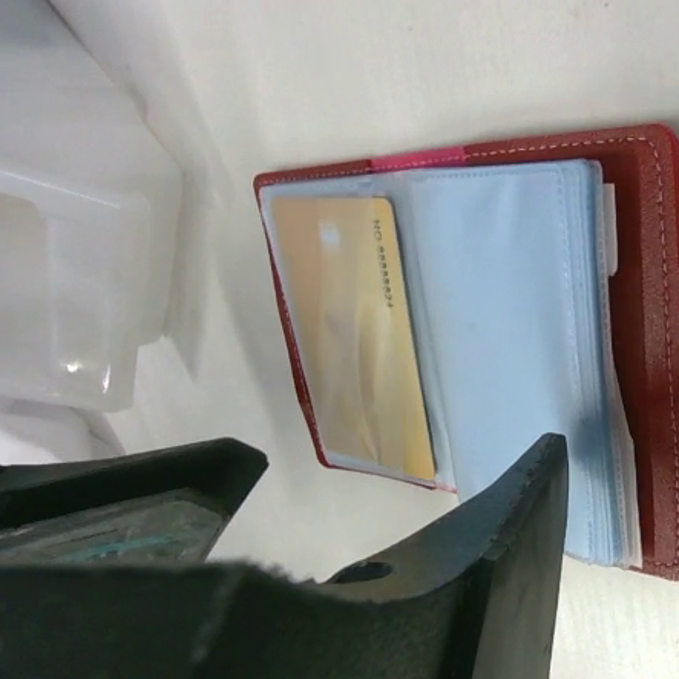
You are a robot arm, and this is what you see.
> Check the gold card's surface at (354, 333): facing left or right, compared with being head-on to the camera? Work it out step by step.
Normal (right, down, forward): (-0.81, 0.28, -0.51)
Result: left
